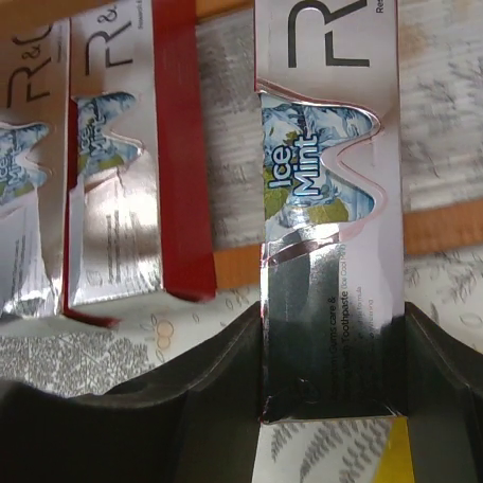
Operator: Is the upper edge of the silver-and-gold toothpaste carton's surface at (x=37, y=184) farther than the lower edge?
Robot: Yes
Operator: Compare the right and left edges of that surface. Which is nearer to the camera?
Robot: Right
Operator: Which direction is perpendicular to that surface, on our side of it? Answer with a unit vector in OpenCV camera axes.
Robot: [-0.41, -0.25, -0.88]
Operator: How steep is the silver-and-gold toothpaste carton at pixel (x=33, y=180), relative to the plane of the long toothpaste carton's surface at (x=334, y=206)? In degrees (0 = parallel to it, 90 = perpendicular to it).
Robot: 10°
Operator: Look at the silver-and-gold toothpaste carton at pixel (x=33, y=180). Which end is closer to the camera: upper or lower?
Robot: Lower
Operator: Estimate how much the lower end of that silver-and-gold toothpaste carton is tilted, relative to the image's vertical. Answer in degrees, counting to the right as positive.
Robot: -3
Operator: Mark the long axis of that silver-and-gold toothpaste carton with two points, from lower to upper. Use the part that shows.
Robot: (x=24, y=335) and (x=41, y=13)
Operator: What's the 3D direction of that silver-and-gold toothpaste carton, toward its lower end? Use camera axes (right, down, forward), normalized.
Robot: [0.07, 0.95, -0.30]
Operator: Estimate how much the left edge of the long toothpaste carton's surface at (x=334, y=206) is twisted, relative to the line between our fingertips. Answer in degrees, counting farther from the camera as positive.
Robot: -2
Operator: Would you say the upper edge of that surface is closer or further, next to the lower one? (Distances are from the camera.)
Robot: Further
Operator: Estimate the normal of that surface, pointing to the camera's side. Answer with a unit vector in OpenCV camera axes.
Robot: [-0.20, -0.11, -0.97]
